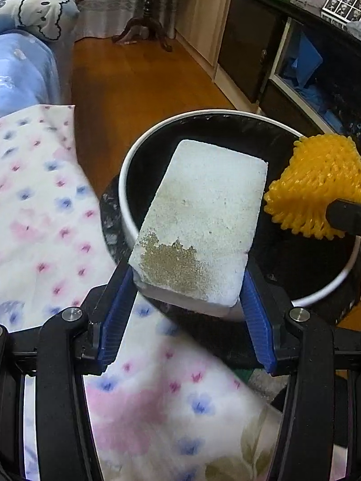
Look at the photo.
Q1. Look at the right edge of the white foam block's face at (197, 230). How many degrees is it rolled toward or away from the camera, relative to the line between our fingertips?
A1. Away by 2°

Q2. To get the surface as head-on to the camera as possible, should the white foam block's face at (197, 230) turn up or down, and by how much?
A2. Turn it down by 25°

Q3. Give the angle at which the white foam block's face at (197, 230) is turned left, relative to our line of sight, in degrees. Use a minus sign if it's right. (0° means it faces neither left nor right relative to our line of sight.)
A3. -5

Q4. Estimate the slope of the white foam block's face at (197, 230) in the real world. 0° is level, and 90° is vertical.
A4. 6°

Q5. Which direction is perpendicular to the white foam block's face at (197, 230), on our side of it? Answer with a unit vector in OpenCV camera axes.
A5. x=0.03, y=-0.40, z=-0.92

